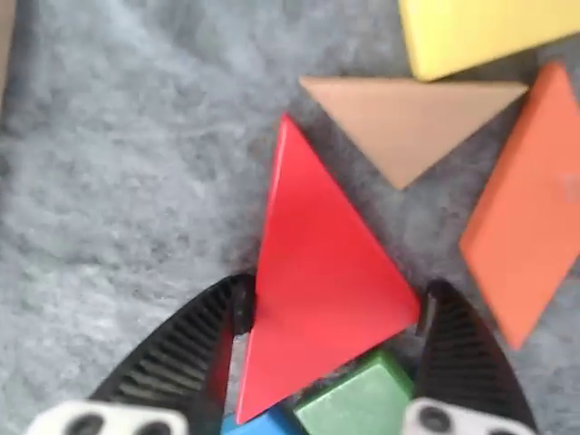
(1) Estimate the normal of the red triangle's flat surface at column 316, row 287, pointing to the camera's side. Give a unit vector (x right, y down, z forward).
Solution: [0.02, 0.43, -0.90]
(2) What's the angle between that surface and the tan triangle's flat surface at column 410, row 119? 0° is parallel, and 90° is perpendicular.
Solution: 2°
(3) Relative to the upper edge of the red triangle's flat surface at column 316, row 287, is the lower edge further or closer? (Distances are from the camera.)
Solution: further
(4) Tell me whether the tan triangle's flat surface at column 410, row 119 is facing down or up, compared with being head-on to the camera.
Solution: down
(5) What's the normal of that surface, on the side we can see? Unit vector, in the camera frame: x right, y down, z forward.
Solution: [-0.01, 0.44, -0.90]
